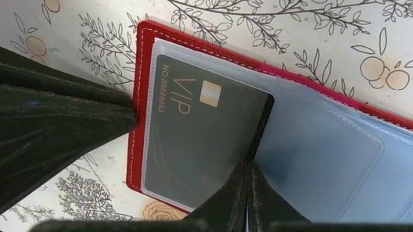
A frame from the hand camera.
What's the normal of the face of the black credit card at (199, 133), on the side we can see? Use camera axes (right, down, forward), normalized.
(-0.44, 0.40, -0.80)
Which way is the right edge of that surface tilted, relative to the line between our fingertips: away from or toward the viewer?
toward
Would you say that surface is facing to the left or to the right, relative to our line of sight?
left
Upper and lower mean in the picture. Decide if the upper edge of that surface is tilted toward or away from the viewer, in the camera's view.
toward
